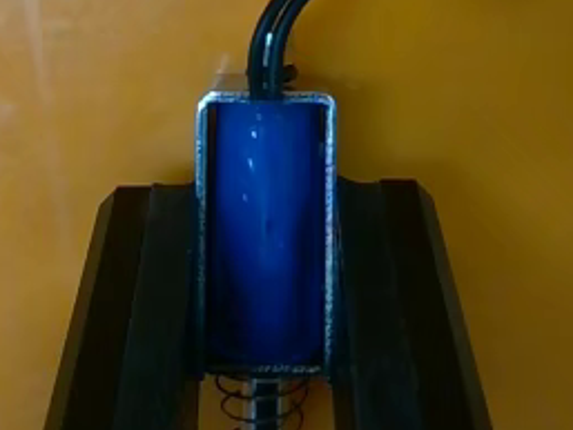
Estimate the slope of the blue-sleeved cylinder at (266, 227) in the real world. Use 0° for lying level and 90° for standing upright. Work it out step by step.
Ends: upper (263, 102); lower (268, 368)
Axis, lower to upper (right, down, forward): x=-0.02, y=-0.98, z=-0.18
Up: x=-0.05, y=0.28, z=-0.96
Result: 6°
